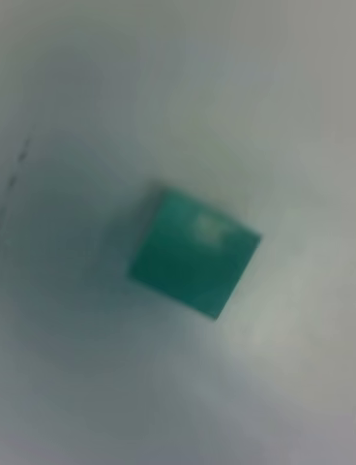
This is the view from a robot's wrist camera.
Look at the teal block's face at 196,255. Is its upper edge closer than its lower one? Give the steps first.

Normal (right, down, forward): (-0.08, 0.23, -0.97)
Result: yes

